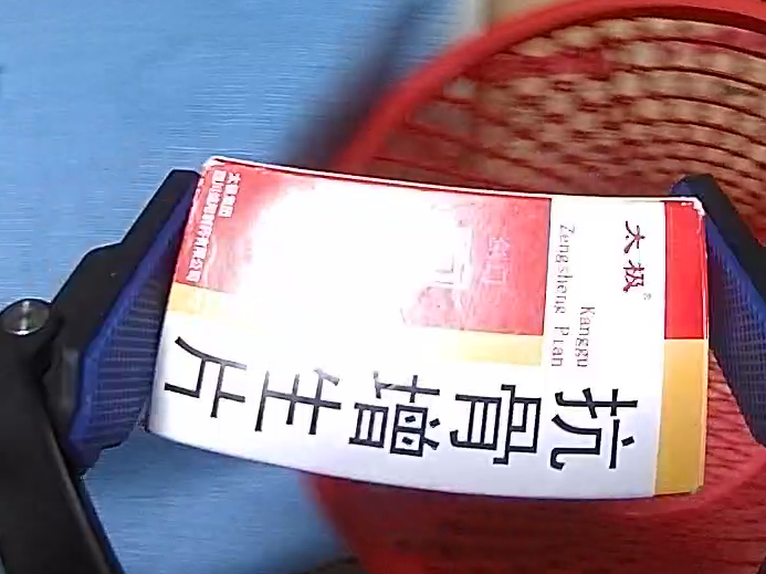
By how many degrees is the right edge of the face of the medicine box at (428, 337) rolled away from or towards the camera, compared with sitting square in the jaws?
3 deg towards

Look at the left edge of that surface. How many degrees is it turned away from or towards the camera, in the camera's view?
3 deg away

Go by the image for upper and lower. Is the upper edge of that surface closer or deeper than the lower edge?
deeper

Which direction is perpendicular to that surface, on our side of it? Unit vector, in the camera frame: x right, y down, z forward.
x=-0.11, y=-0.26, z=-0.96

